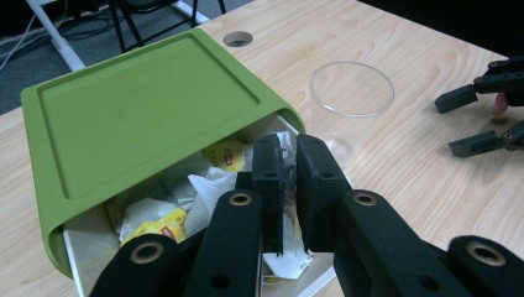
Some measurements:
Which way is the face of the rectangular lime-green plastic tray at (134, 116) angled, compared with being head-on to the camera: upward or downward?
Upward.
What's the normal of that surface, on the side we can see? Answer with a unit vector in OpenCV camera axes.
x=-0.05, y=-0.62, z=-0.78
